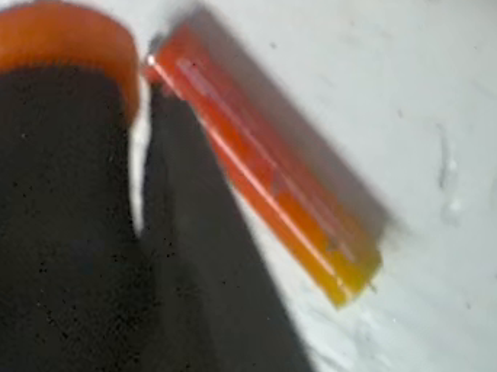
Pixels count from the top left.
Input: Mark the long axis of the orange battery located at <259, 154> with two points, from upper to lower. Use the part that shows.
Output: <167, 35> and <363, 289>
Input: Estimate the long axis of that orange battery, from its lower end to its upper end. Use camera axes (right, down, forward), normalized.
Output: (-0.66, -0.75, 0.06)
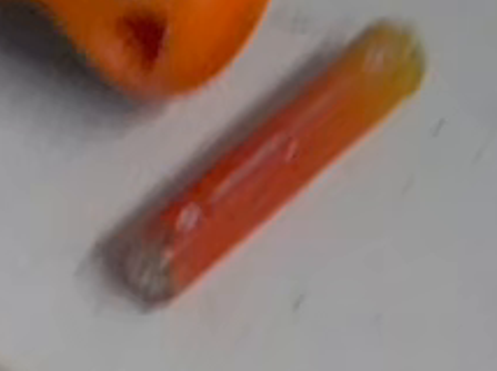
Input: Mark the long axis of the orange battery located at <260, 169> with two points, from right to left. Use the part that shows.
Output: <415, 36> and <122, 288>
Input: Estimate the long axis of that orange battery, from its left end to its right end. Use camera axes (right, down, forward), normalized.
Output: (0.66, -0.53, 0.53)
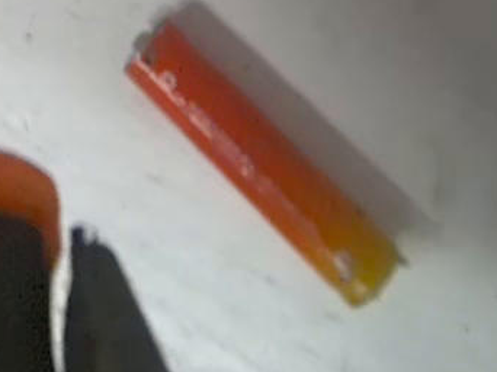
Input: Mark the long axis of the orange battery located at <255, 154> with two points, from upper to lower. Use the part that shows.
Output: <142, 40> and <383, 284>
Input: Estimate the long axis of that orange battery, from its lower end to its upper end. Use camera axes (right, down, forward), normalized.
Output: (-0.73, -0.67, -0.12)
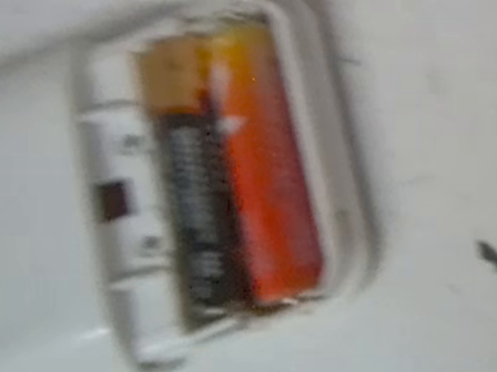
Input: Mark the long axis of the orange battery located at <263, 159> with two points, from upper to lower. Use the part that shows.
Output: <233, 21> and <293, 298>
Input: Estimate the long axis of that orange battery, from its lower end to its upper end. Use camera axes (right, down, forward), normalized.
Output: (-0.23, -0.96, 0.14)
